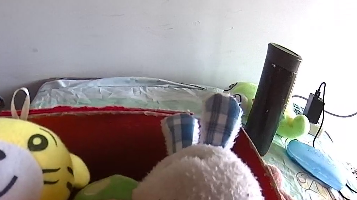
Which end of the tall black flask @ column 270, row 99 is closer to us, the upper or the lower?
the upper end

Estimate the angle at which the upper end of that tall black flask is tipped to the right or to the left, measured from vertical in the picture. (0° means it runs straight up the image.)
to the right by 14 degrees

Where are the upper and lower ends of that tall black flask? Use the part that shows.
column 281, row 45 and column 254, row 152

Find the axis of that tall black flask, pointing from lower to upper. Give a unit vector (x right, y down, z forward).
[0.11, -0.91, -0.40]

